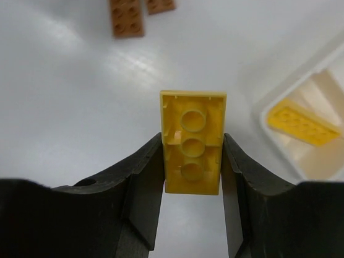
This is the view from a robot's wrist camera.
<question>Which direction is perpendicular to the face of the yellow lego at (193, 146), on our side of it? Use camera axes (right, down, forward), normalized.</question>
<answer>(-0.15, 0.32, -0.94)</answer>
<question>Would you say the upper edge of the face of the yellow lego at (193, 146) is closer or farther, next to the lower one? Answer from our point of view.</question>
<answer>closer</answer>
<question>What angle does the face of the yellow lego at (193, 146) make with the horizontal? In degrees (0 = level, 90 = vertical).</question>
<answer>14 deg</answer>
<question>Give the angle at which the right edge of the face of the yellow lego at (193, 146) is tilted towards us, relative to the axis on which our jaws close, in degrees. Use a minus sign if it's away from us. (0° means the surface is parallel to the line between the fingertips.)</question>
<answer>1</answer>
